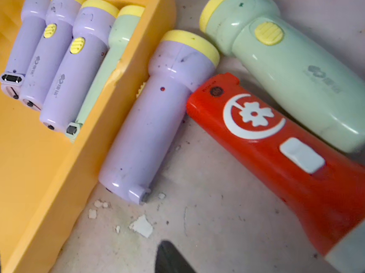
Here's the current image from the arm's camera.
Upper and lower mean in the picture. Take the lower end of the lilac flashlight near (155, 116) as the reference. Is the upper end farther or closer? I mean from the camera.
farther
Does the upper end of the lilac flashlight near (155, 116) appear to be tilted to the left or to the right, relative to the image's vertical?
to the right
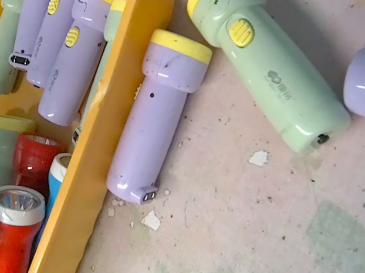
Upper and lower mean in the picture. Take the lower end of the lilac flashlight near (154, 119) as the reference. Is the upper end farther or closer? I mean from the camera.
closer
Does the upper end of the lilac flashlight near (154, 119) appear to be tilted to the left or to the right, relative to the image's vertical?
to the right
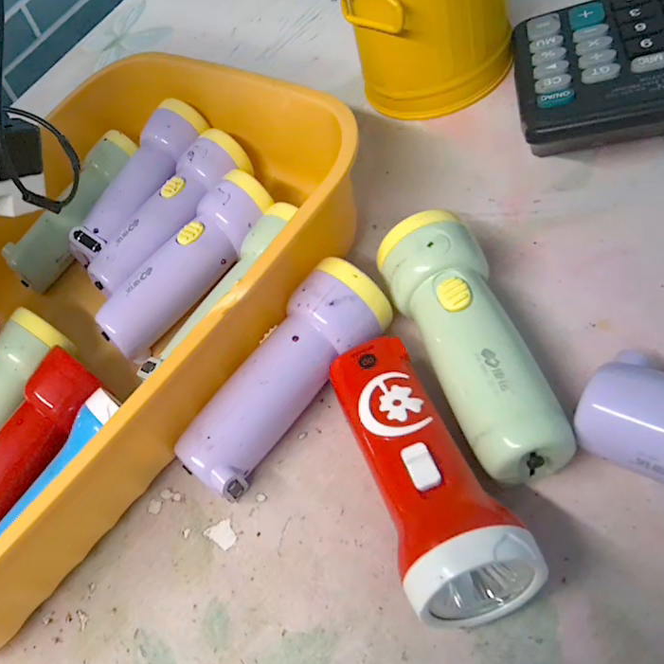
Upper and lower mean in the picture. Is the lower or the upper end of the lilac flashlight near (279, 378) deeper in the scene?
the upper end
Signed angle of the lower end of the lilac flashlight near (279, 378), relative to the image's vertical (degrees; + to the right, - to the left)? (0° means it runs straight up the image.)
-38
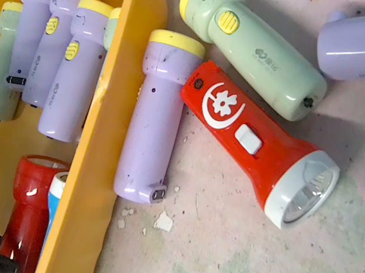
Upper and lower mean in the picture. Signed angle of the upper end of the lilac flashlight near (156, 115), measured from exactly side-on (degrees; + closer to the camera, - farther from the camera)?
2
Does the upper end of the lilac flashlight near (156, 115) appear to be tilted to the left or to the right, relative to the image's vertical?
to the right
